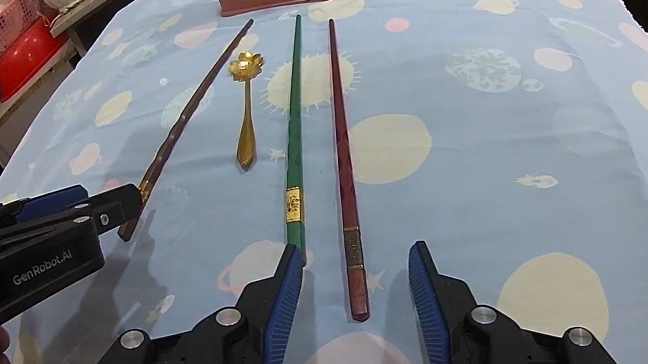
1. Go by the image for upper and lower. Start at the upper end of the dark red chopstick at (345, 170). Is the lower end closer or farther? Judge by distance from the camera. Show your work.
Ends: lower (361, 322); upper (330, 19)
Axis, upper to lower (right, down, forward): (0.04, 0.79, -0.61)
Result: Closer.
